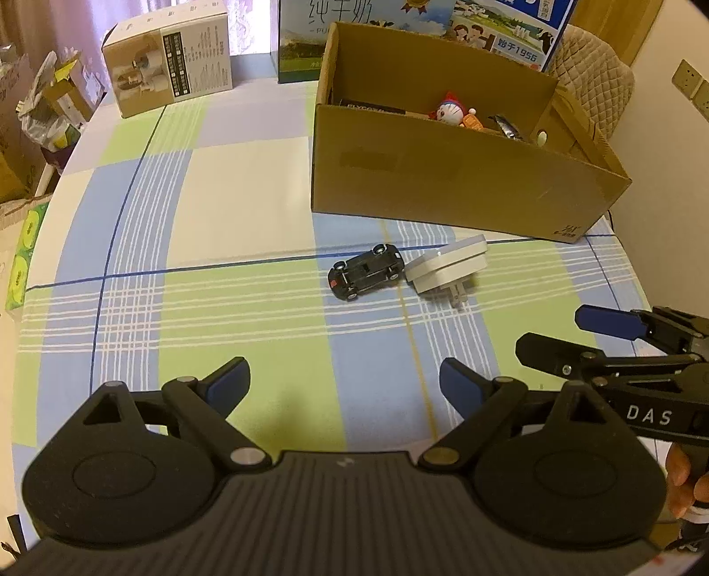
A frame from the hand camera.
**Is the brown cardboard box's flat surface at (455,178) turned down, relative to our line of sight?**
yep

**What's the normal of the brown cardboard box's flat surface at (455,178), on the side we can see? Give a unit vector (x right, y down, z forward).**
x=-0.01, y=0.91, z=-0.42

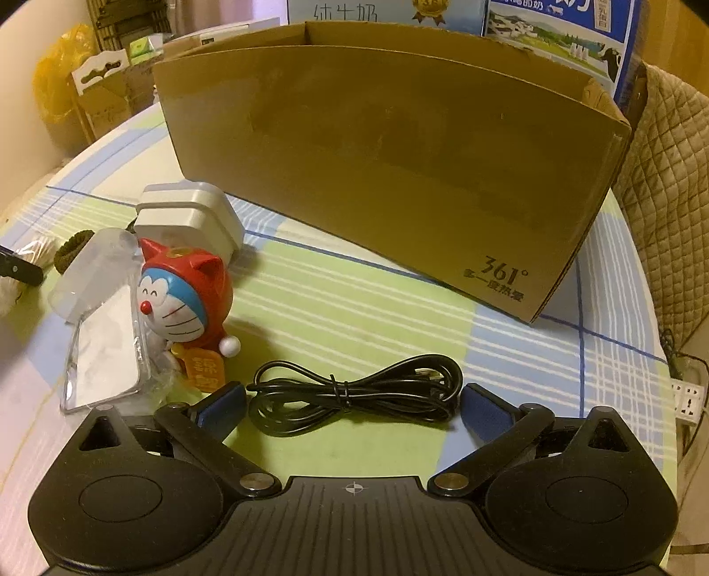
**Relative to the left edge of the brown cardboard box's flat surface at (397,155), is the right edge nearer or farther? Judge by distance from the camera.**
nearer

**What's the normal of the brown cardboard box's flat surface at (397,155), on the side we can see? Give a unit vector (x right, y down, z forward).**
x=-0.53, y=0.66, z=-0.53

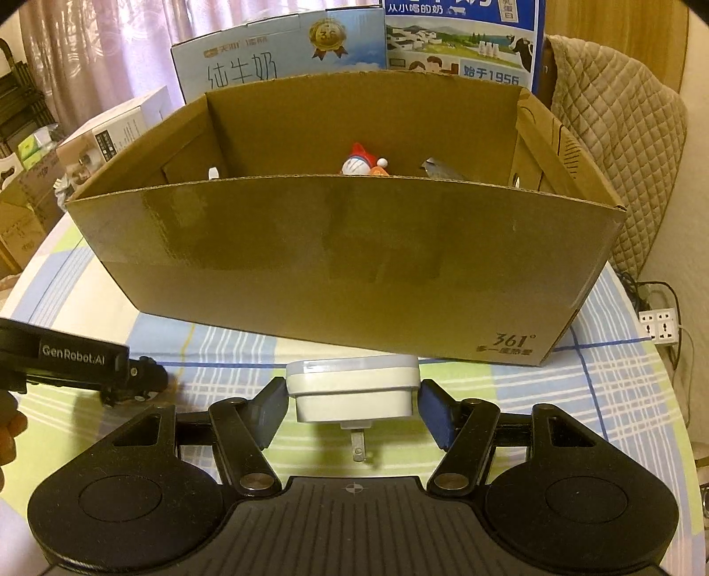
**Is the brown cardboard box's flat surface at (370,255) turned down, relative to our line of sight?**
yep

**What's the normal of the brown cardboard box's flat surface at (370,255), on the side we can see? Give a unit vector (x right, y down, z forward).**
x=-0.19, y=0.75, z=-0.63

